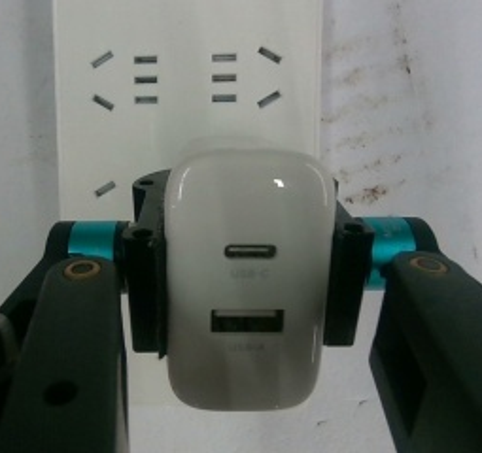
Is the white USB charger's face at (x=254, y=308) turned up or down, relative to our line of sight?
down

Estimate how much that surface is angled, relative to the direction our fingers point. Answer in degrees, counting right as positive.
0

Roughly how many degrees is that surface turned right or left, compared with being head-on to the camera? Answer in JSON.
{"direction": "right", "degrees": 8}

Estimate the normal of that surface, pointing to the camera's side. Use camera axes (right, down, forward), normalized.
(0.10, 0.22, -0.97)

